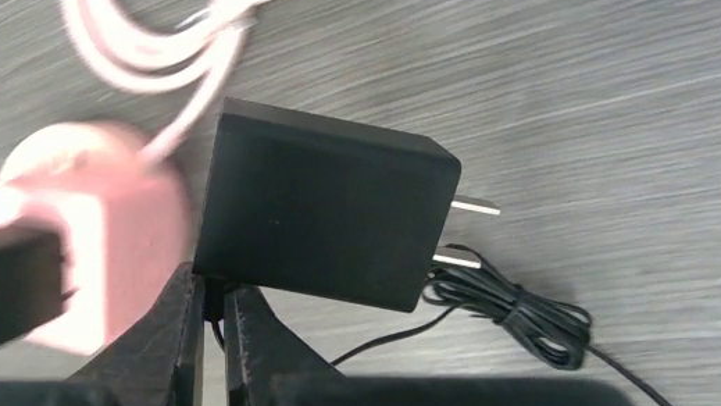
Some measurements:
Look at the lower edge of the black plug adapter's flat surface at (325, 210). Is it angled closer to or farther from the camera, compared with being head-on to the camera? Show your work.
Normal (right, down, forward): (0.17, 0.31, -0.94)
Result: Farther.

